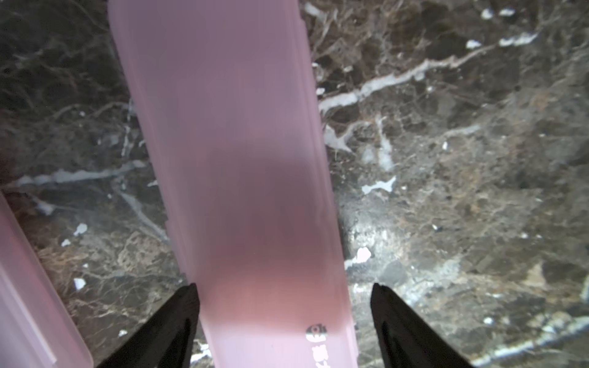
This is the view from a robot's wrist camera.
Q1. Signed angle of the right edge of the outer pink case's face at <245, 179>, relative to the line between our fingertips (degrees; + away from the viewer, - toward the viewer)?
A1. 1

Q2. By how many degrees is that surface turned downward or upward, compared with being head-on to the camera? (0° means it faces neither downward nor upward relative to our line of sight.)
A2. Downward by 10 deg

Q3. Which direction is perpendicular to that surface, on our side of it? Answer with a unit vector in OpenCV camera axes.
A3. [0.04, 0.19, -0.98]

